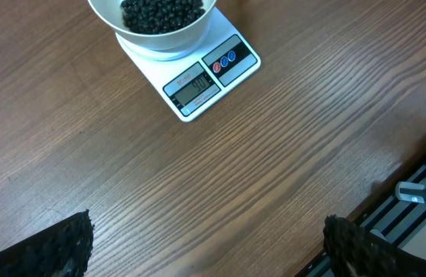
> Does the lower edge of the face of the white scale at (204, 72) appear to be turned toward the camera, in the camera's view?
yep
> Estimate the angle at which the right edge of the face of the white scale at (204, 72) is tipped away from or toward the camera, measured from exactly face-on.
away by 4°
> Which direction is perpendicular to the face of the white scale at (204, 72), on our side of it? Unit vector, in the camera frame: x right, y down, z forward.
(0.09, -0.09, -0.99)
